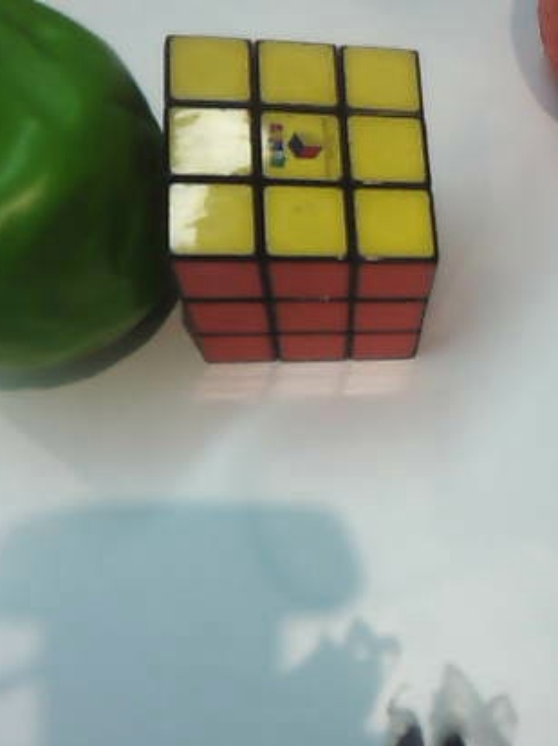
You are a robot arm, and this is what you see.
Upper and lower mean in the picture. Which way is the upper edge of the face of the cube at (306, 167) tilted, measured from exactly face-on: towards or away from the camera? away
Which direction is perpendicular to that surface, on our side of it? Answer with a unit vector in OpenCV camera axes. x=-0.04, y=-0.35, z=-0.93
